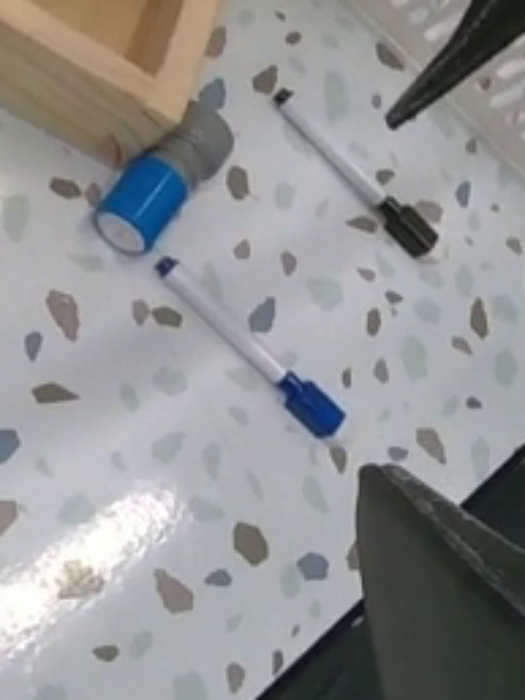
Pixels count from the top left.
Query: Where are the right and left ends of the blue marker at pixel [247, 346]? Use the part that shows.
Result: [336, 430] and [159, 263]
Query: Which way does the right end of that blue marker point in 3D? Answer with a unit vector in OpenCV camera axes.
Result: (0.70, 0.67, 0.25)
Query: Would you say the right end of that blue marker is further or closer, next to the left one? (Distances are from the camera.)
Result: further
